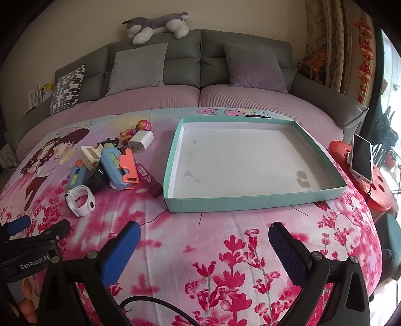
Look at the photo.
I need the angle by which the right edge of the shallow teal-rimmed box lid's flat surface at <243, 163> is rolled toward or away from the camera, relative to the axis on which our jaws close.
2° toward the camera
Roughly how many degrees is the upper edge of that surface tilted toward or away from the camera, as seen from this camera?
50° away from the camera
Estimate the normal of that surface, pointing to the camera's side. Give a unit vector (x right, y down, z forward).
[-0.04, -0.76, -0.65]
